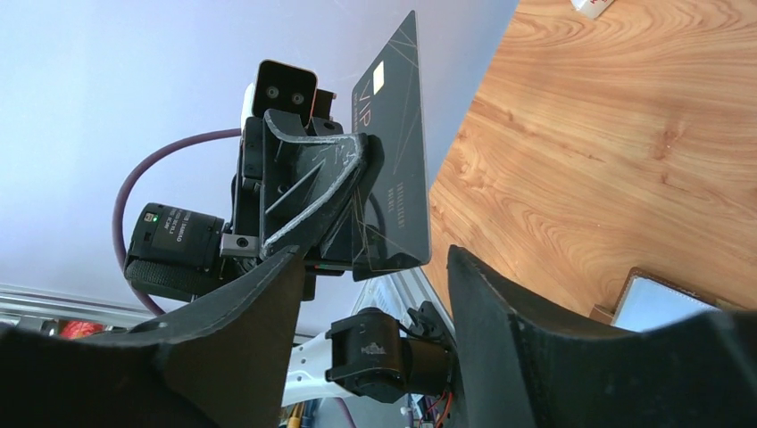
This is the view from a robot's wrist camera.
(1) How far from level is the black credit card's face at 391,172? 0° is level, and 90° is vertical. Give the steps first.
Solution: Normal (right, down, forward): x=-0.89, y=-0.09, z=-0.45
Up: x=-0.89, y=-0.26, z=-0.37
Result: 11 degrees
